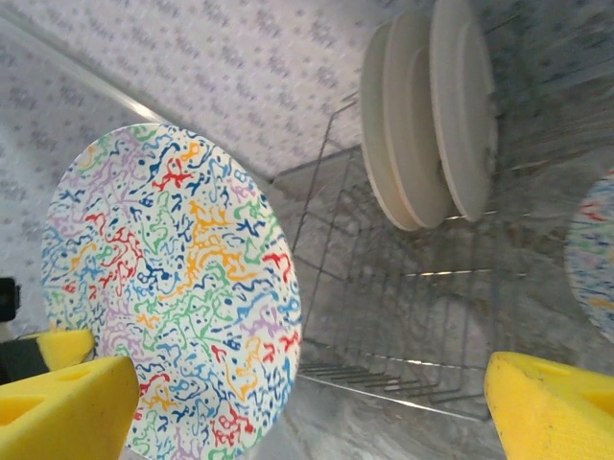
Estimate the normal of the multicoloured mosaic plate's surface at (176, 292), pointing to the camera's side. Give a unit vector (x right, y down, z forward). x=-0.43, y=0.10, z=-0.90
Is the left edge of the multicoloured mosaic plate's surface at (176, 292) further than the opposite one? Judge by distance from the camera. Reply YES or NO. YES
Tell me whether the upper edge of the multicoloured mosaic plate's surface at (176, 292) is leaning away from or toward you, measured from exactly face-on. toward
